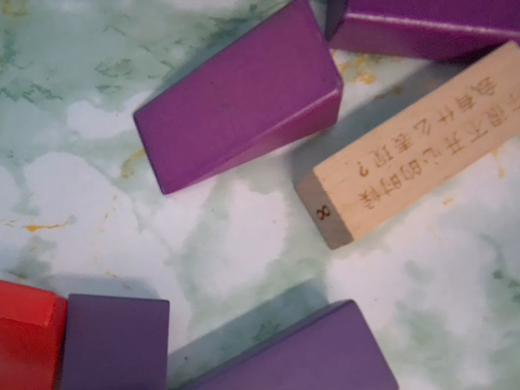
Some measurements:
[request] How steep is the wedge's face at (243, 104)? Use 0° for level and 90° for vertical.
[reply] 20°
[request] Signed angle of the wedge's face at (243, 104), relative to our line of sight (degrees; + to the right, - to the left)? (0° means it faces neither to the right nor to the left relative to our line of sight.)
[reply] -3
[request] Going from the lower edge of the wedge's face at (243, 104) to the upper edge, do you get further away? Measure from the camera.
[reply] yes
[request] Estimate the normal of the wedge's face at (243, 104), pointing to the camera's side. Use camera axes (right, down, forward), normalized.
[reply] [0.01, -0.15, -0.99]
